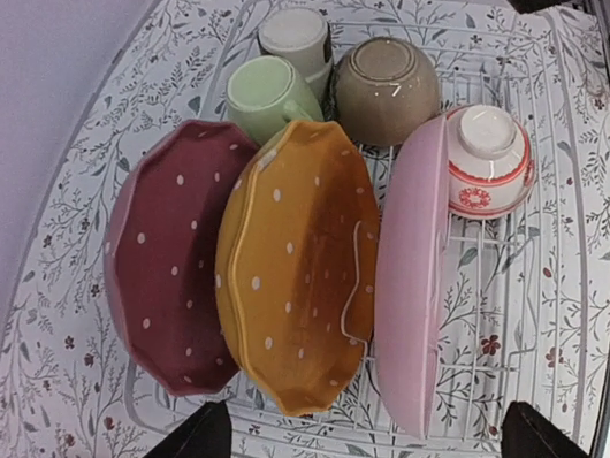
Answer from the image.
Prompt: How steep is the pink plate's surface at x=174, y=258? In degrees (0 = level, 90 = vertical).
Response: 84°

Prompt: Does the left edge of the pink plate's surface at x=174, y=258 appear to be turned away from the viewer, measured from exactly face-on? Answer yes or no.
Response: no

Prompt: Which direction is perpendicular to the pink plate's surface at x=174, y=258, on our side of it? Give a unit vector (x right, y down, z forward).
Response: x=0.93, y=0.06, z=-0.37

